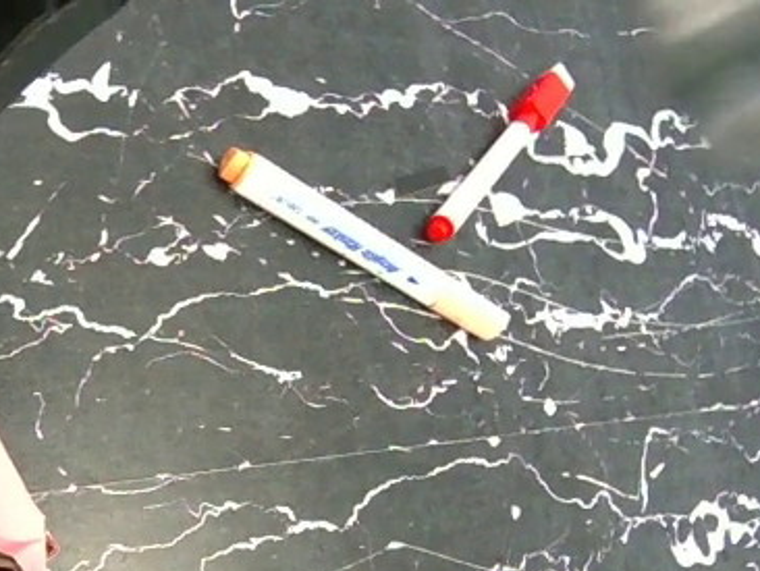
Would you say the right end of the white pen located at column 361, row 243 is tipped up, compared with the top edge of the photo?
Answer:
no
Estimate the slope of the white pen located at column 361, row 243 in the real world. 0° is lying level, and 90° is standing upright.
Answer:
1°
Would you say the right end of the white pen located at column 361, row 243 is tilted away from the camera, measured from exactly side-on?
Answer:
yes
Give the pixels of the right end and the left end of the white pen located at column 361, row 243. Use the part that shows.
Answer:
column 503, row 331 and column 222, row 158
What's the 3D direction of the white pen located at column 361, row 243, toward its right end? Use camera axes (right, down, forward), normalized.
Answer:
(0.73, 0.46, 0.51)
